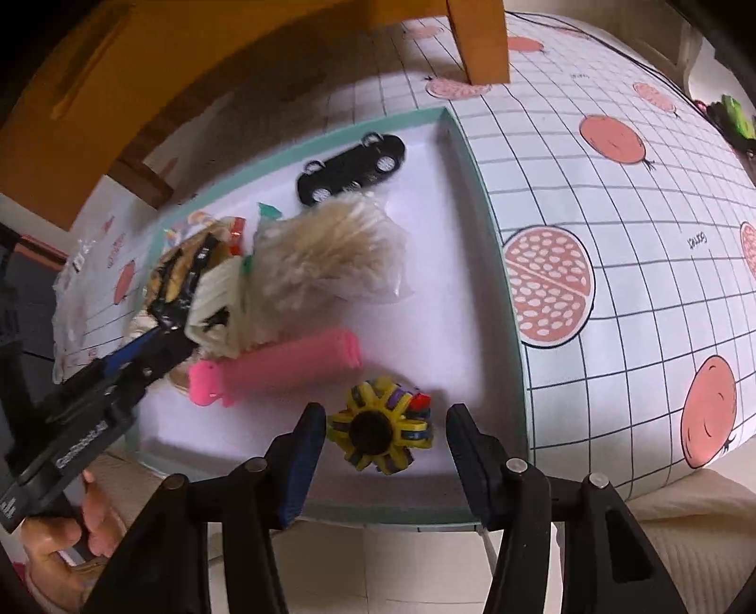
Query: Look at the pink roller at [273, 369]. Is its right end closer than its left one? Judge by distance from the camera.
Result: yes
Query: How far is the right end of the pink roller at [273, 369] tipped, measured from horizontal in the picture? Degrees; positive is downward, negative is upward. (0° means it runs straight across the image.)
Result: -15
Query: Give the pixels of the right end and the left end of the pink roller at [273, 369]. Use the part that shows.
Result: [360, 346] and [187, 391]
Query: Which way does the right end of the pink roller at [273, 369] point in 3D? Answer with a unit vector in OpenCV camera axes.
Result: [0.95, -0.27, -0.14]
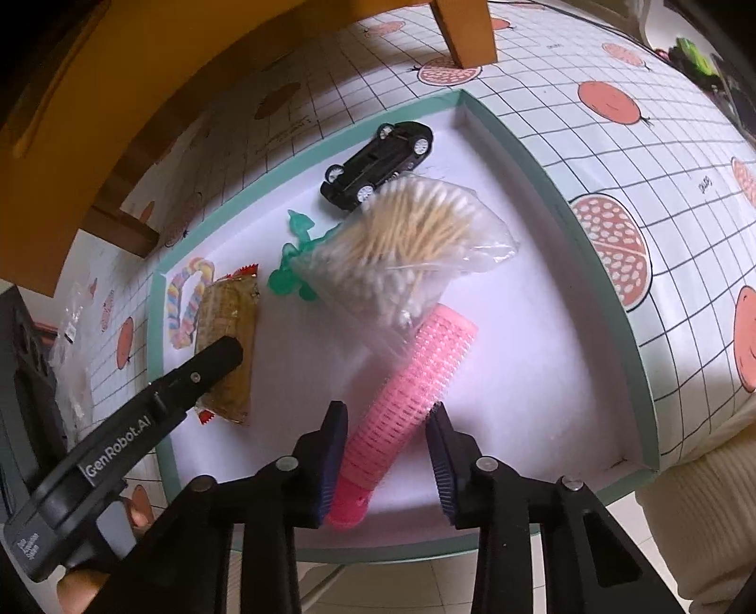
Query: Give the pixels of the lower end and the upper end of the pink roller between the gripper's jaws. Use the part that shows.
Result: [326, 522] and [457, 312]
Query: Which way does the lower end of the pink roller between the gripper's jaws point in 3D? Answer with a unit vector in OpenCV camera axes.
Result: [-0.51, 0.85, -0.13]
